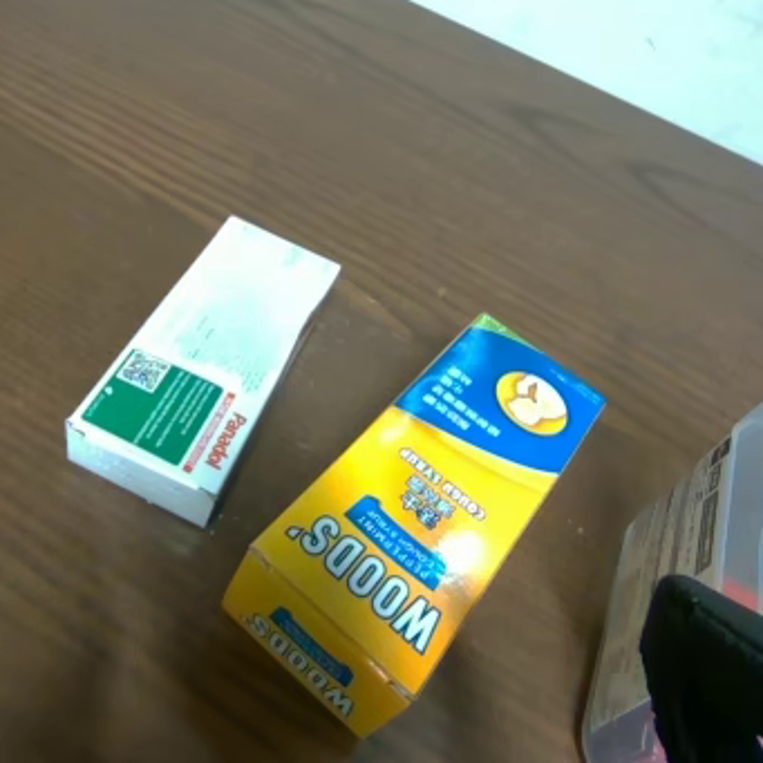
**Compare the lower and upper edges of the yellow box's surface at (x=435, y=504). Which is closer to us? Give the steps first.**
Normal (right, down, forward): [0.33, -0.60, -0.73]
Result: The lower edge

